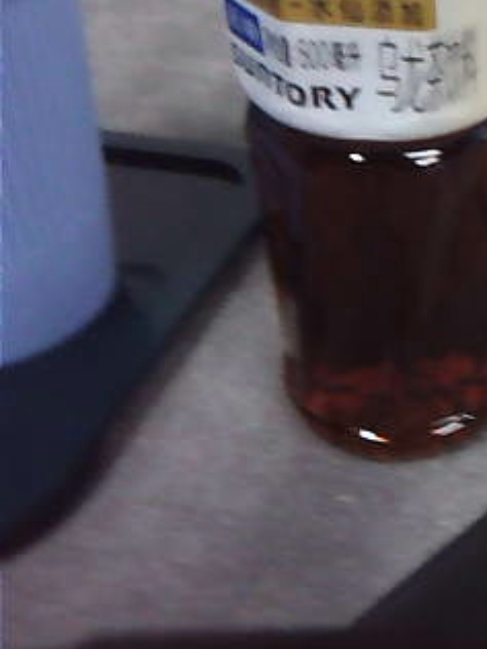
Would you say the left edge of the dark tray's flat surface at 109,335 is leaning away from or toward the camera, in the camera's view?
away from the camera
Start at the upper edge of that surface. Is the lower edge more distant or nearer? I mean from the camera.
nearer
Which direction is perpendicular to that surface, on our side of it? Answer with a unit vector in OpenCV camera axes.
[-0.21, -0.73, -0.65]
